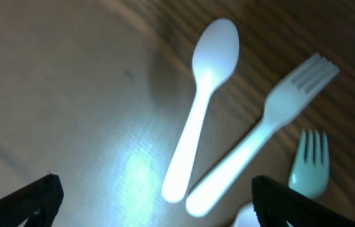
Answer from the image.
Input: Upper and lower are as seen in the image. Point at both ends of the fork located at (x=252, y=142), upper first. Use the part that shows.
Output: (x=325, y=57) and (x=190, y=214)
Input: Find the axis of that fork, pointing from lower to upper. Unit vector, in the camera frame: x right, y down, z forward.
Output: x=0.56, y=-0.80, z=-0.19
